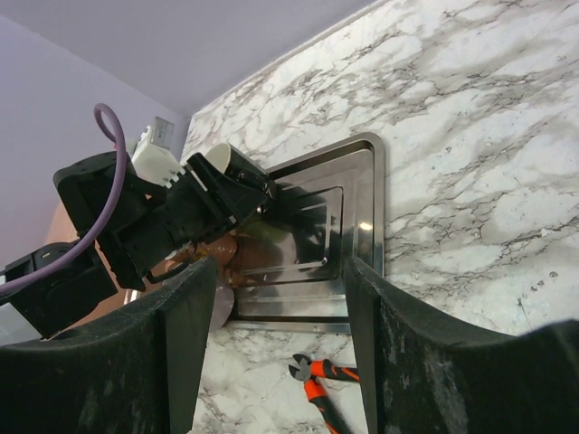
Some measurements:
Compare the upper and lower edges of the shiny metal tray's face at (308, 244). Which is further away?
upper
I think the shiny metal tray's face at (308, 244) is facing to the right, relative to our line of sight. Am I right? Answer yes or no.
no
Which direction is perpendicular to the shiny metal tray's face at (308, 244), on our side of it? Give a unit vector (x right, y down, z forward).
(-0.67, -0.32, -0.67)
